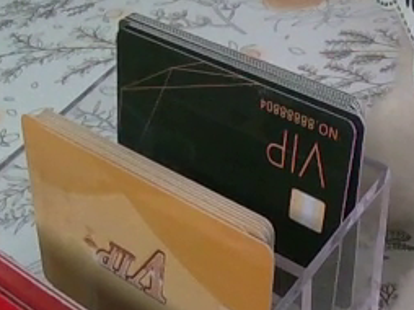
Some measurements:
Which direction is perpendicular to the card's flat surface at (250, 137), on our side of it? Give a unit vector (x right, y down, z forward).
(-0.76, 0.16, -0.63)

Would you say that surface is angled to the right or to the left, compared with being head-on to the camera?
to the left

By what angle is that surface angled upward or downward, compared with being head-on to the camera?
downward by 11°

